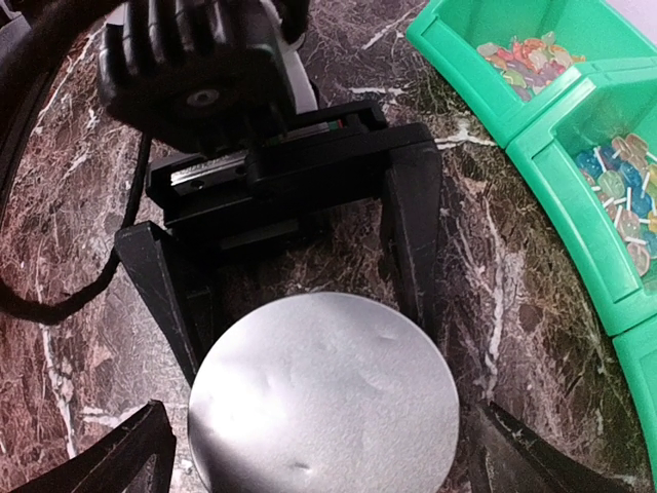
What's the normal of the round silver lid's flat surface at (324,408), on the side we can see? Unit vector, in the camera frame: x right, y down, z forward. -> (-0.01, -0.44, -0.90)
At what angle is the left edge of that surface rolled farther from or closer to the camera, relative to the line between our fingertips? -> 2 degrees farther
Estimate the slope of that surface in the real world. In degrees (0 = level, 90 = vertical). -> 3 degrees
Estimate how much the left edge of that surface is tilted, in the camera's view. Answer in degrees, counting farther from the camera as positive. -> 1
